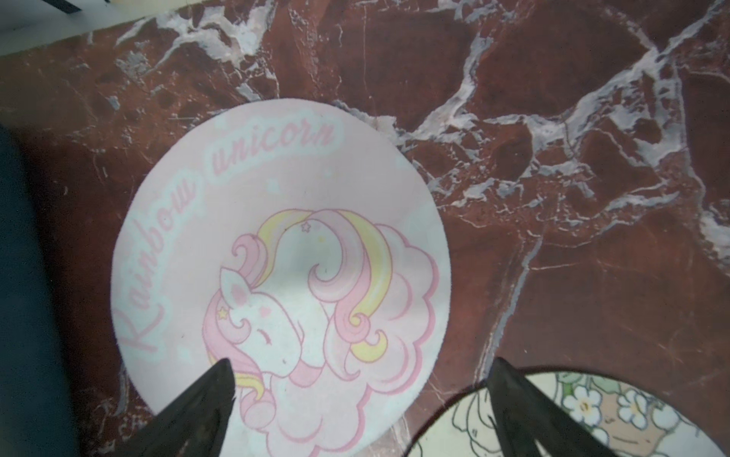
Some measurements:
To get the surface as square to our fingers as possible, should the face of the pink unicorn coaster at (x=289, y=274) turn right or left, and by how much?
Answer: turn it right by 2°
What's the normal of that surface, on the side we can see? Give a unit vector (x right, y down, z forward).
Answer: [-0.01, -0.04, -1.00]
